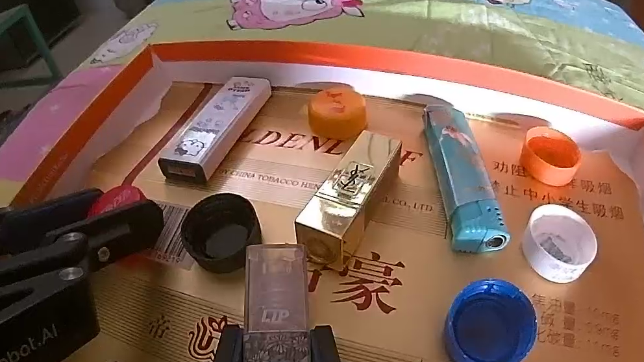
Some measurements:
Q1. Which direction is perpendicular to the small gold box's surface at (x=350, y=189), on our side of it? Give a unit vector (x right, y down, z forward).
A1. x=0.01, y=-0.72, z=-0.69

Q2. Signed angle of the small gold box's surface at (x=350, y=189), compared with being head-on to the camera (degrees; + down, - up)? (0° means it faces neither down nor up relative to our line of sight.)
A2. -45

